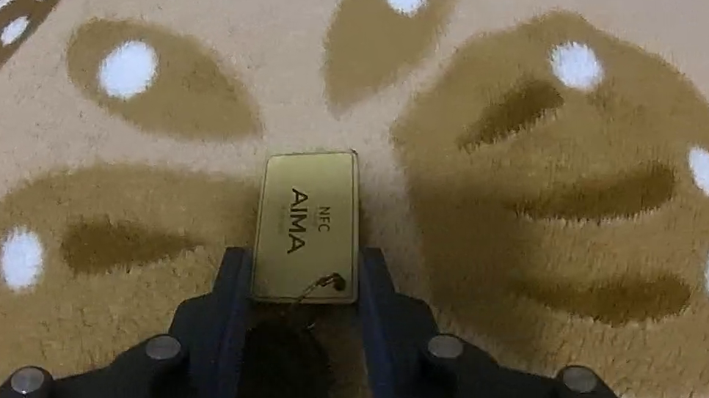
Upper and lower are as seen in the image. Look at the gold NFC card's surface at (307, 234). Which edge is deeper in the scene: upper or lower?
Upper.
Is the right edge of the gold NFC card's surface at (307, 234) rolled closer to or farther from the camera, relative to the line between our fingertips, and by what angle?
Closer by 4°.
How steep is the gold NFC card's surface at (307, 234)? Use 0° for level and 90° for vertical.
1°.
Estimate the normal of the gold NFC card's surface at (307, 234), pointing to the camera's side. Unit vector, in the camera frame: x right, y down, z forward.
x=0.04, y=-0.41, z=-0.91
